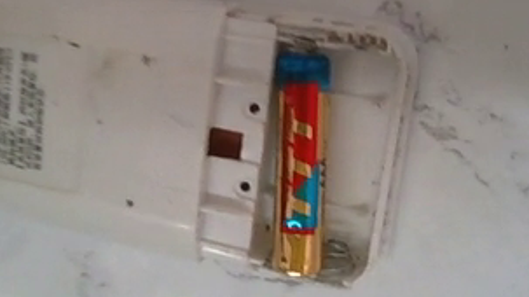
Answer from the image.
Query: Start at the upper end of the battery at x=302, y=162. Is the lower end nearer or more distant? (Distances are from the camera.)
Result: More distant
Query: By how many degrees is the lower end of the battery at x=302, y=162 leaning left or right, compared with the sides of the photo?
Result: 2 deg left
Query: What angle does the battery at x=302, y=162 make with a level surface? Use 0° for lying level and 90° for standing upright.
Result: 1 deg
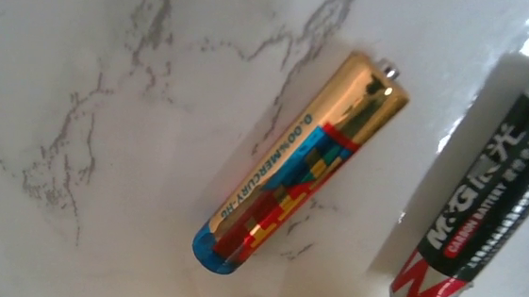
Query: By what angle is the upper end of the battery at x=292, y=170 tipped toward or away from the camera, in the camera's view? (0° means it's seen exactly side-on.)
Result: 24 deg toward the camera
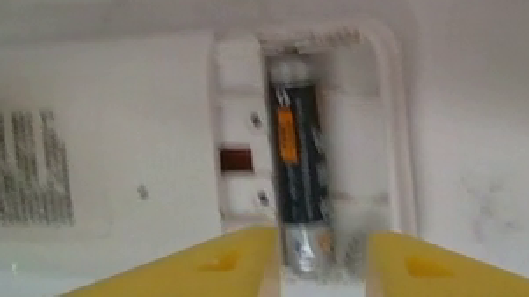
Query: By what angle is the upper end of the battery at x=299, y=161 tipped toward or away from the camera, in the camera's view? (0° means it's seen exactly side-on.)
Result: 13 deg toward the camera
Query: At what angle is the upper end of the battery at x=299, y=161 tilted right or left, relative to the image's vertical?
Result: 5 deg left
